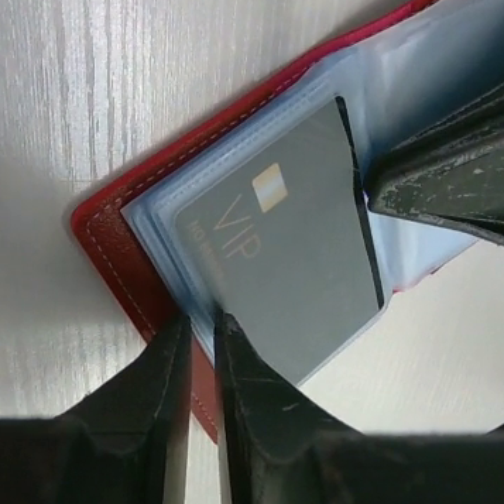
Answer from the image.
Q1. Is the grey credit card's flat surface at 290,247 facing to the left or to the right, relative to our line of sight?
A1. To the right.

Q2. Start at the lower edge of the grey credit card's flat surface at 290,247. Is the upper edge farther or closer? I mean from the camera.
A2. Closer.

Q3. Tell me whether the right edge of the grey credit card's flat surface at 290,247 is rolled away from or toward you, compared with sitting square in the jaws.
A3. Away from me.

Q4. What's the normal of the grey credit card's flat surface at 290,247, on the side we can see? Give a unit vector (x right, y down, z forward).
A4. (0.56, 0.40, -0.73)

